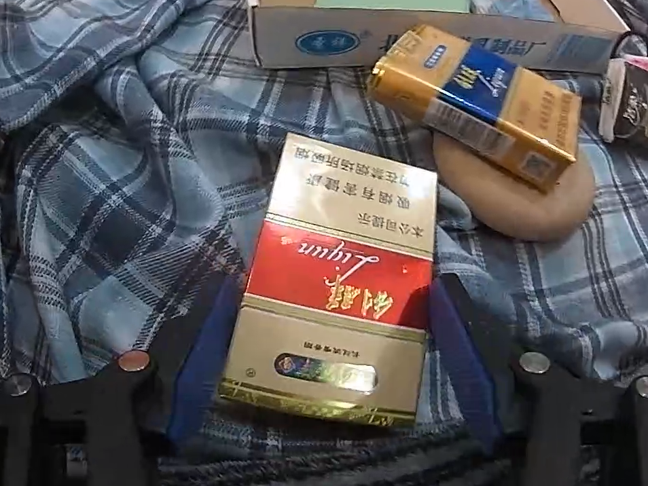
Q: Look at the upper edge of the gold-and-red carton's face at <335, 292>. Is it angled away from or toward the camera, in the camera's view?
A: Away from the camera.
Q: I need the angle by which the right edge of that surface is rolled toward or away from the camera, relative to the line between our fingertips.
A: 9 deg away from the camera.
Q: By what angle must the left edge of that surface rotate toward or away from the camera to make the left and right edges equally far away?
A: Turn it 11 deg away from the camera.
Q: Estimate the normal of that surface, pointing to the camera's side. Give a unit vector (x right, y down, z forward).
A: (0.16, -0.41, -0.90)
